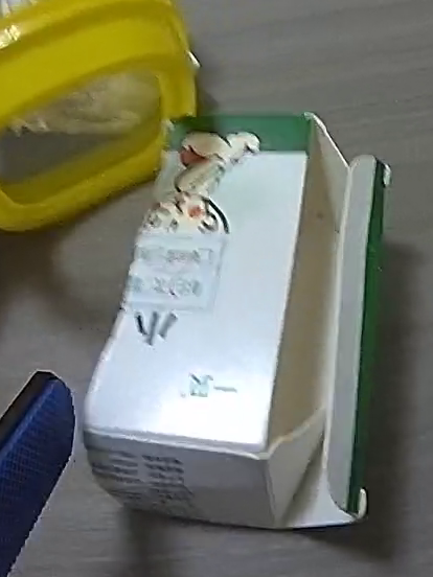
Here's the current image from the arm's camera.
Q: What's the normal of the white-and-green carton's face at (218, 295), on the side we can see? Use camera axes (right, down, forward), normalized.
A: [-0.25, -0.46, -0.85]
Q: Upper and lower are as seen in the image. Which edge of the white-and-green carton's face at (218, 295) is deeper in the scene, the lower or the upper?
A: The upper edge
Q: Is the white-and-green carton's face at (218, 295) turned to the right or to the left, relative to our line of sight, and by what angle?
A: 16 degrees to the left
